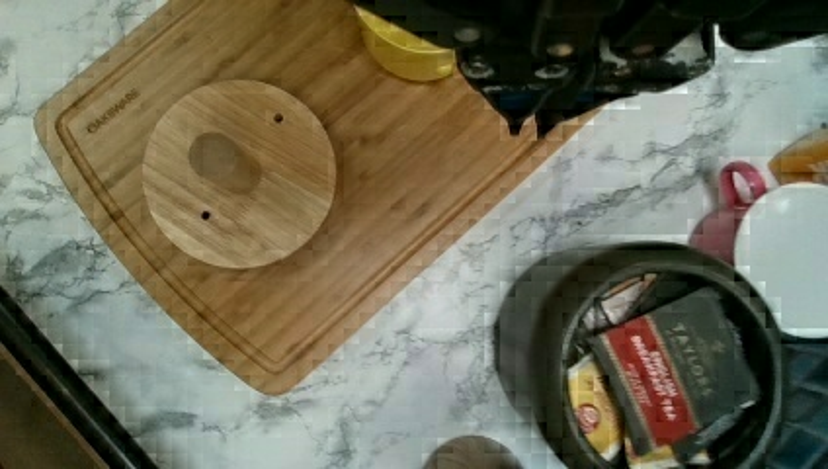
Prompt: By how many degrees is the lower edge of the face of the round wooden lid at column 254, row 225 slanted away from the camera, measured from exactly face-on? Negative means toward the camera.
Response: -5

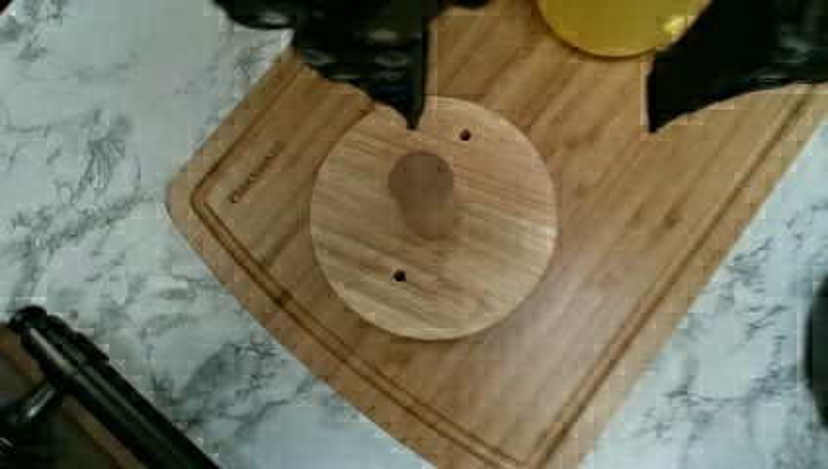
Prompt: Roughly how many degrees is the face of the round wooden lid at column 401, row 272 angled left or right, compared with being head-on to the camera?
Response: 7 deg left

